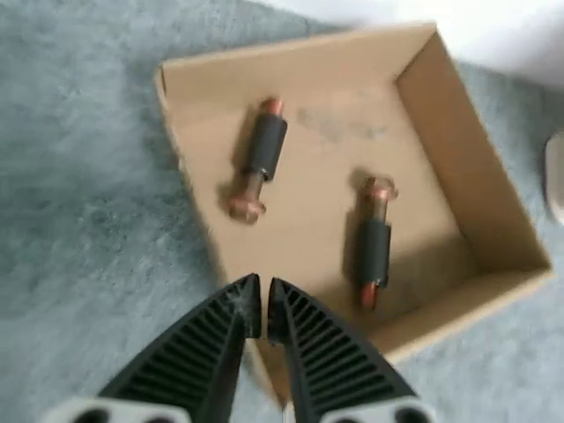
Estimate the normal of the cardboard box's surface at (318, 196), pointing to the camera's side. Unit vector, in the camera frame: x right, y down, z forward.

x=0.24, y=-0.24, z=-0.94

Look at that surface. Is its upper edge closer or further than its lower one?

Further.

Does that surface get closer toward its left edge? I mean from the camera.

Yes.

